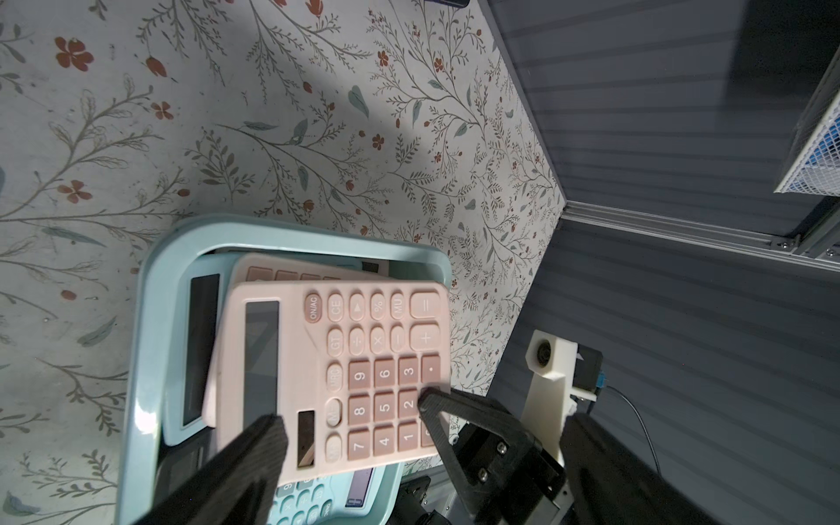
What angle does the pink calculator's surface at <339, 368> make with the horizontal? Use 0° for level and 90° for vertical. 29 deg
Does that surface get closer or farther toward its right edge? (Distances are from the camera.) farther
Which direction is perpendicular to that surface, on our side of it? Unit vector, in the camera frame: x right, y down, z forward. x=0.39, y=-0.02, z=-0.92
